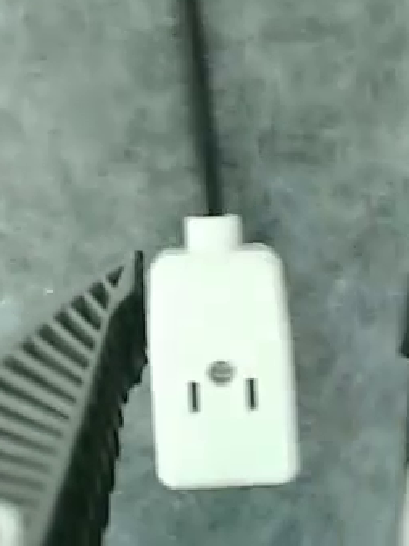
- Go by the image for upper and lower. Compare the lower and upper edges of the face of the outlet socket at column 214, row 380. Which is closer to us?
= Upper
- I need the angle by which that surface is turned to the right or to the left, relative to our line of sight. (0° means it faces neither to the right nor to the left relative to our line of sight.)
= Right by 3°
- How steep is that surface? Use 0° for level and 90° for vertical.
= 9°
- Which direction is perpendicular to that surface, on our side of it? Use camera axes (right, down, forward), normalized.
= [0.04, 0.22, -0.98]
